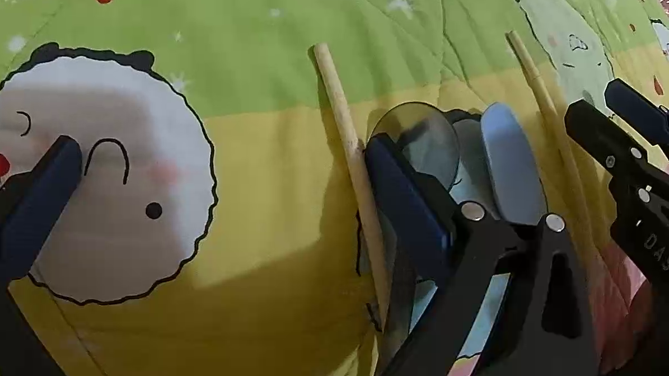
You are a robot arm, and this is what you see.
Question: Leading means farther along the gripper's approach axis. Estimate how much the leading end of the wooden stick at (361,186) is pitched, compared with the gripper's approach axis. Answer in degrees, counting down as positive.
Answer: -38

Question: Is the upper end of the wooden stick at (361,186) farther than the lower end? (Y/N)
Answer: Y

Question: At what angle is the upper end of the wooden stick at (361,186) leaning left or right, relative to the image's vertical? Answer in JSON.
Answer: {"direction": "left", "degrees": 14}

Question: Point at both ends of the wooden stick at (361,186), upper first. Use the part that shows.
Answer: (319,43) and (388,328)

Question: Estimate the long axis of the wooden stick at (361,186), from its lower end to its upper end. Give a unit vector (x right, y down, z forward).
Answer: (-0.24, -0.96, 0.16)

